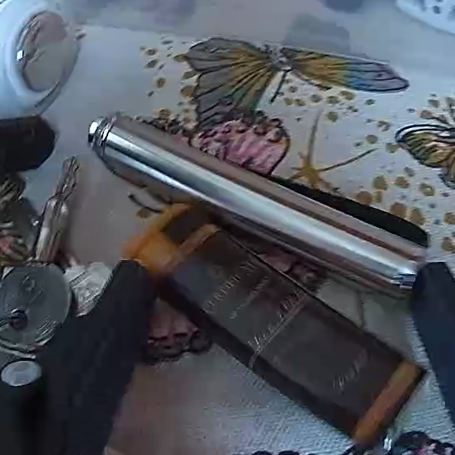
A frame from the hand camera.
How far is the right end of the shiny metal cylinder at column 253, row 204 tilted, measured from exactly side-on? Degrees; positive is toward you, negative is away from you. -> 28
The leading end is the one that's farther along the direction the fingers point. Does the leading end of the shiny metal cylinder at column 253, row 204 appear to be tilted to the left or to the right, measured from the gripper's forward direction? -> To the left.
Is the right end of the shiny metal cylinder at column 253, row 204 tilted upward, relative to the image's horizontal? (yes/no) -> No.
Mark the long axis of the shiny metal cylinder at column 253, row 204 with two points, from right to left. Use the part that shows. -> column 418, row 275 and column 89, row 128
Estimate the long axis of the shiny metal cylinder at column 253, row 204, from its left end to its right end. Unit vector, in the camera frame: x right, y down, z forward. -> (0.81, 0.39, -0.44)
